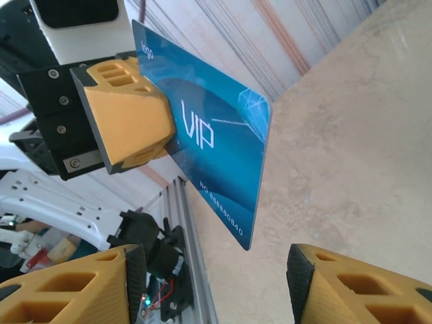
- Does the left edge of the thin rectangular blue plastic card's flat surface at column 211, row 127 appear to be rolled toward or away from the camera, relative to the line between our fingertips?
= Away
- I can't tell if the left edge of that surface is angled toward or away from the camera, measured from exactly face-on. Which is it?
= Away
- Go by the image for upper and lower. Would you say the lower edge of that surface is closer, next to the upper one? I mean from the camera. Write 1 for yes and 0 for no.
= 0
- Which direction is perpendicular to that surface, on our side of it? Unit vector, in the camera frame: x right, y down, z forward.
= x=-0.84, y=0.33, z=-0.43
